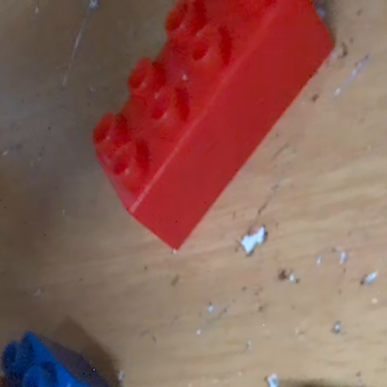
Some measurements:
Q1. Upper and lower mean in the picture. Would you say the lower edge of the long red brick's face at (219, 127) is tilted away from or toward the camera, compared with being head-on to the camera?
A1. Away

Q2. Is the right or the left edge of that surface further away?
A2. Right

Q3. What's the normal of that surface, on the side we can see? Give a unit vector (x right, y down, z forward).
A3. [0.36, 0.42, -0.83]

